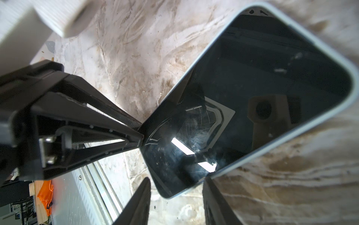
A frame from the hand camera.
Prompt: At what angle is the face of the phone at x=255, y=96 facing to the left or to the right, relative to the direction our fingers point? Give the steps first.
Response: Normal (right, down, forward): x=-0.56, y=0.01, z=-0.83
Fingers: x=-0.03, y=-0.46, z=0.89
Result: 39 degrees left

